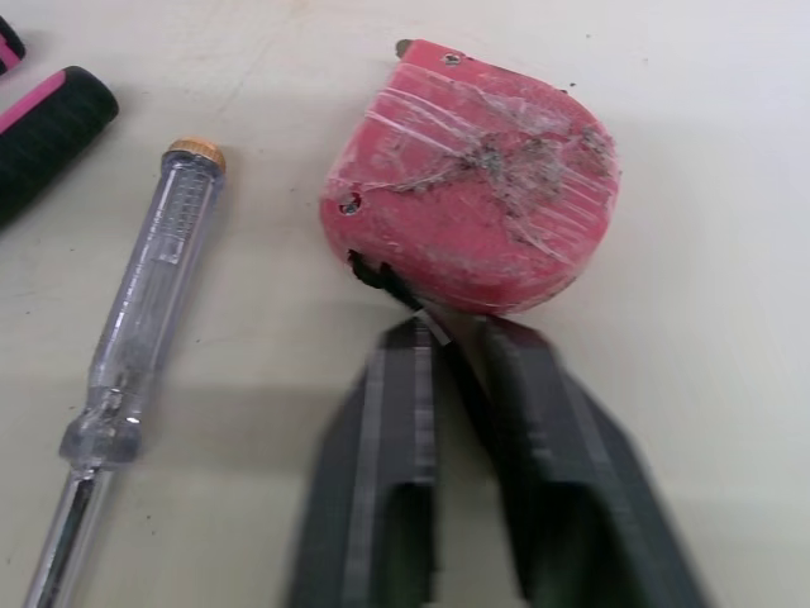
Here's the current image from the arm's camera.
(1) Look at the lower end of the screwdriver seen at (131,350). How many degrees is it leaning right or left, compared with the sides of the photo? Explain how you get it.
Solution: Ends: lower (40,607); upper (206,140)
Result: 20 degrees left
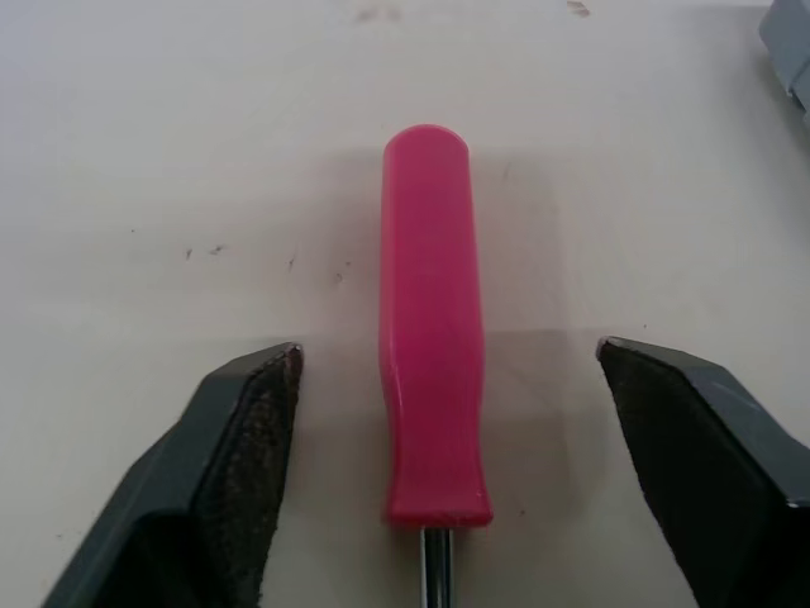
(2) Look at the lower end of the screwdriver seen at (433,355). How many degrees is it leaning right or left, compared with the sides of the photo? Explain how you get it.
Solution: Ends: lower (444,607); upper (423,125)
Result: 2 degrees right
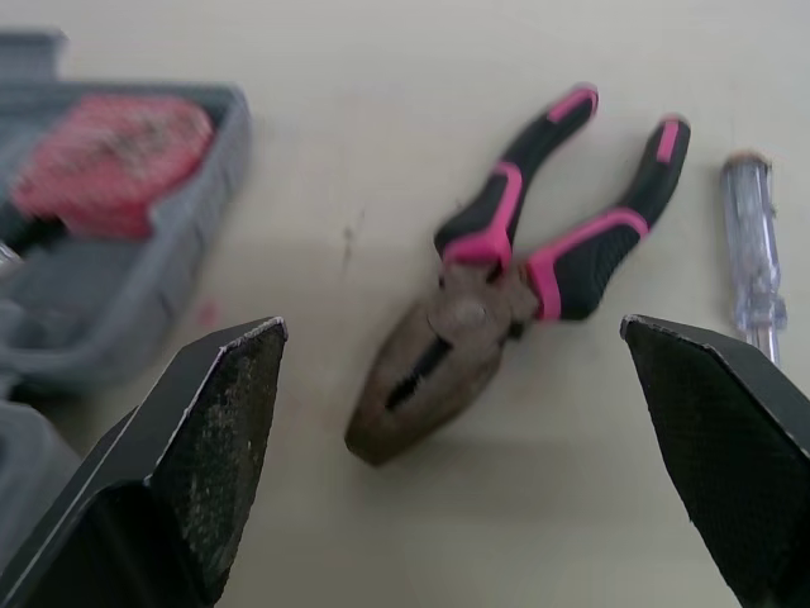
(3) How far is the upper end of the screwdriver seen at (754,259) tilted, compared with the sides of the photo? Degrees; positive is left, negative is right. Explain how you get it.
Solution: Ends: upper (745,151); lower (763,365)
Result: 5
